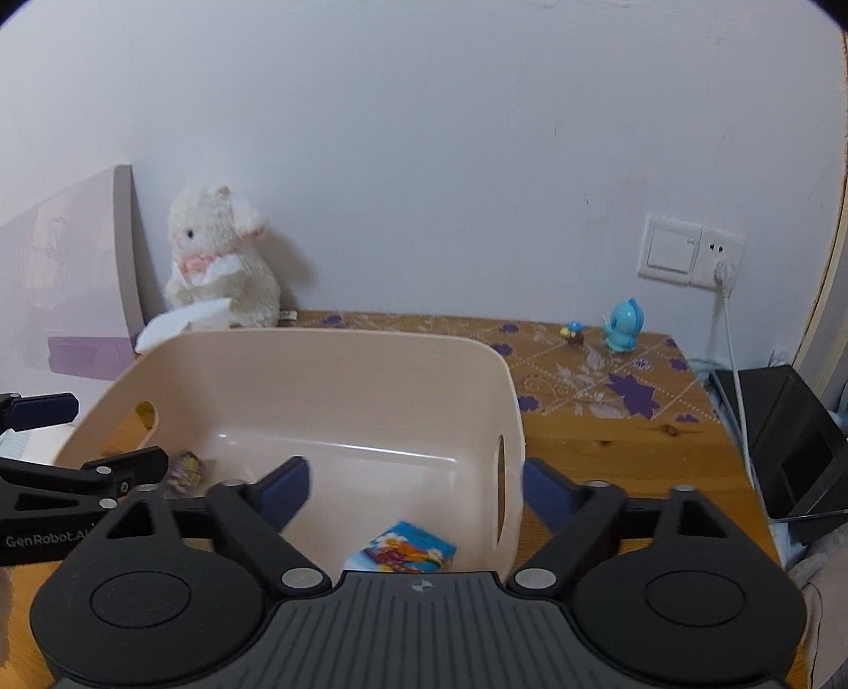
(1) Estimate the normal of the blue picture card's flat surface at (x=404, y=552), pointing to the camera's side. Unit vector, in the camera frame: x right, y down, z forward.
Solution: [0.09, -0.89, -0.44]
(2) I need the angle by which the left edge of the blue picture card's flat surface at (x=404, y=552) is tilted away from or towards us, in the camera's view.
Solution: Towards by 4°
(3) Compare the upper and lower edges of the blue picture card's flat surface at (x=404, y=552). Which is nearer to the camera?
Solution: Lower
